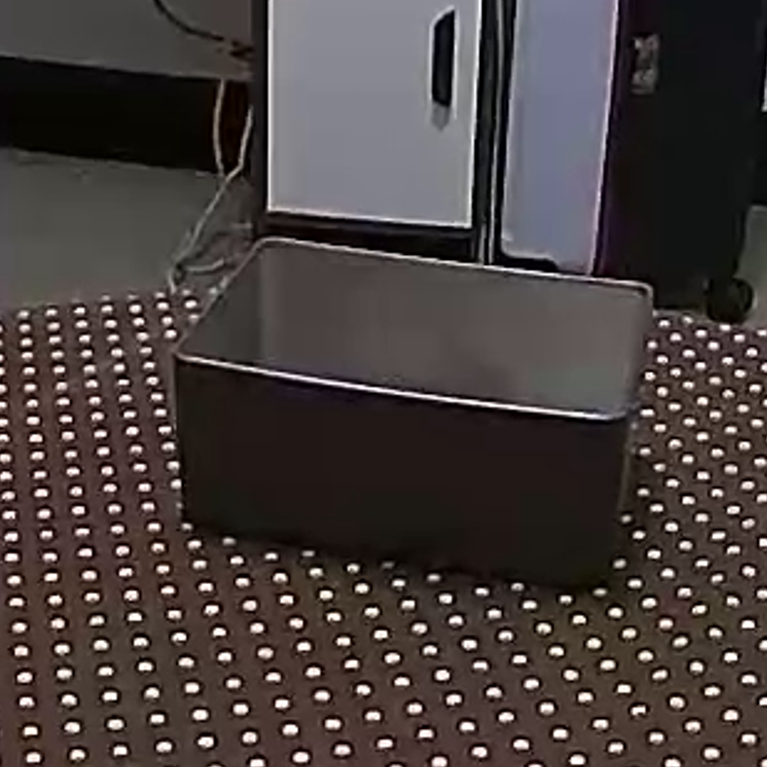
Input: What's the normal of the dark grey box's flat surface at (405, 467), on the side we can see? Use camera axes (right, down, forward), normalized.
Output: (-0.24, 0.50, -0.83)
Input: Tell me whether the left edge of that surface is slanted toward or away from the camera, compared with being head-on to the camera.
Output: Away.
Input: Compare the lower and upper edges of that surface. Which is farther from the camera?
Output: Lower.
